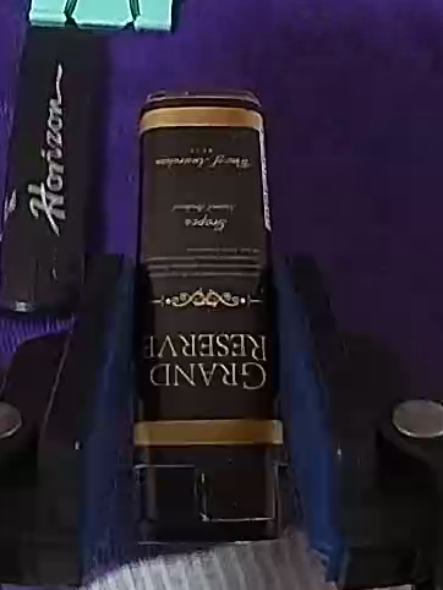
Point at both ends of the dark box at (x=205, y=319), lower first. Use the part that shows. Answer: (x=216, y=542) and (x=194, y=94)
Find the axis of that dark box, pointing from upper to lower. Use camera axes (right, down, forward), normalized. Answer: (0.05, 0.97, -0.23)
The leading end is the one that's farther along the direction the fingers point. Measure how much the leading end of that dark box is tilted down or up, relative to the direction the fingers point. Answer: Up by 45°.
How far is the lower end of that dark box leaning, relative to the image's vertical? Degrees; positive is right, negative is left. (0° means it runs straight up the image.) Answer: 3
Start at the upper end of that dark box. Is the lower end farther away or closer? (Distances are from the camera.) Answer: Closer.
